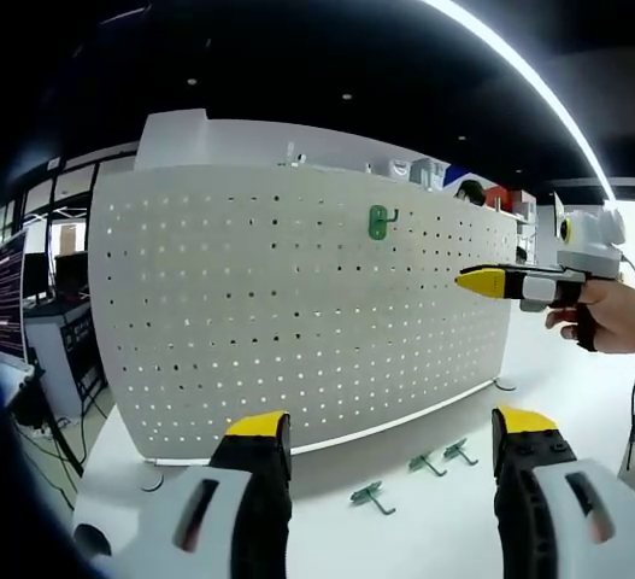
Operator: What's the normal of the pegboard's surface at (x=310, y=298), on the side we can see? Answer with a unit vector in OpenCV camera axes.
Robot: (0.29, 0.14, -0.95)
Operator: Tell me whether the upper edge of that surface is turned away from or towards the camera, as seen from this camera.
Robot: Towards
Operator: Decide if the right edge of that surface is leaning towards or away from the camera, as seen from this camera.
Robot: Away
